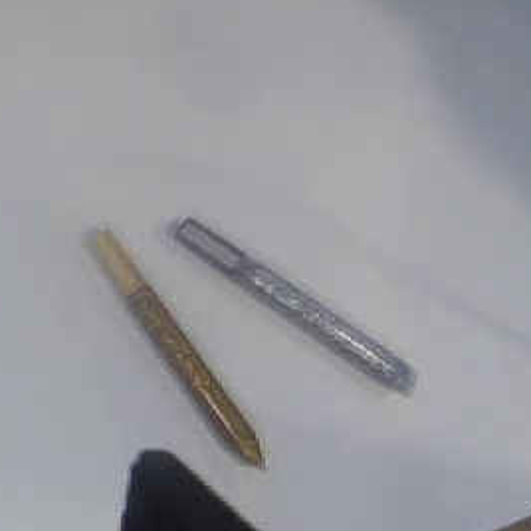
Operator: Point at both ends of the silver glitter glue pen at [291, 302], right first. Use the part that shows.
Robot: [414, 387] and [178, 224]
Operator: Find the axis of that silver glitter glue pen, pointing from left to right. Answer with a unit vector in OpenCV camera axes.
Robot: (0.79, 0.58, 0.17)
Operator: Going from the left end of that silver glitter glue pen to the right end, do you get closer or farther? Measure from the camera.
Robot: Farther.
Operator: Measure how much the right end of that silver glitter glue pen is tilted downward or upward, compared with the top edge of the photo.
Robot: 35° down.
